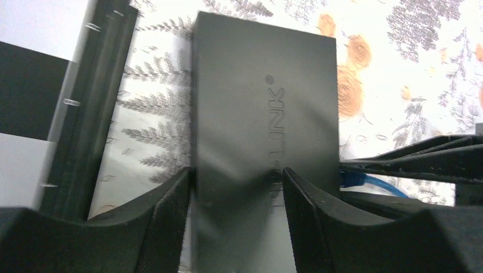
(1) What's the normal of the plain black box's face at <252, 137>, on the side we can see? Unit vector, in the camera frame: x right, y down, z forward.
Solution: (0.35, -0.08, -0.93)
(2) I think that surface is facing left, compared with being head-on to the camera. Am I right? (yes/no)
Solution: No
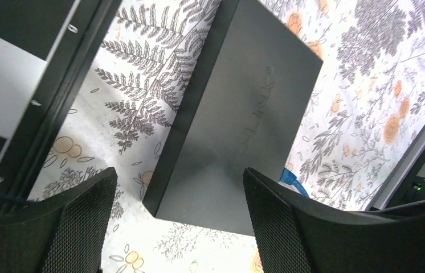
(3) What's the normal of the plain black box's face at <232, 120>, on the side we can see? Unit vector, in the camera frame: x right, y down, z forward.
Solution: (0.56, 0.16, -0.82)
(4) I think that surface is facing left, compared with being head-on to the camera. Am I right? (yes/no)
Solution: No
